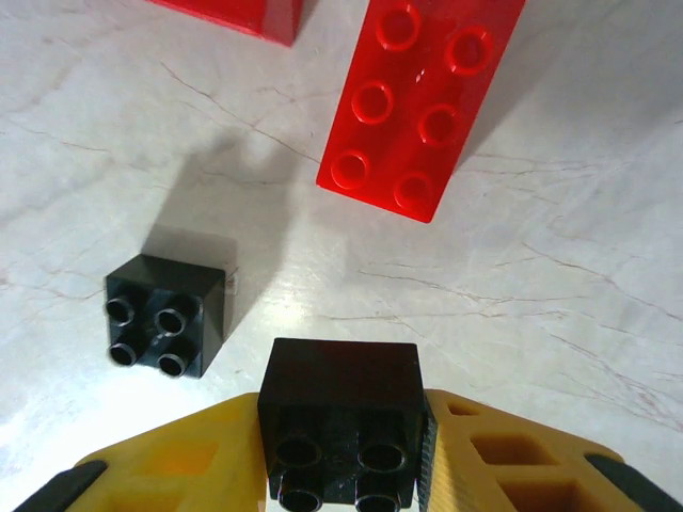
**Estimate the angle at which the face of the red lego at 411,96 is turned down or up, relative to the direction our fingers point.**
4° up

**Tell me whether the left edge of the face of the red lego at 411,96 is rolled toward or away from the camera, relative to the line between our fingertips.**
away

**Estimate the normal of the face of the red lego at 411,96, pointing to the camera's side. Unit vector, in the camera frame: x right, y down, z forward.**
x=-0.14, y=0.37, z=-0.92

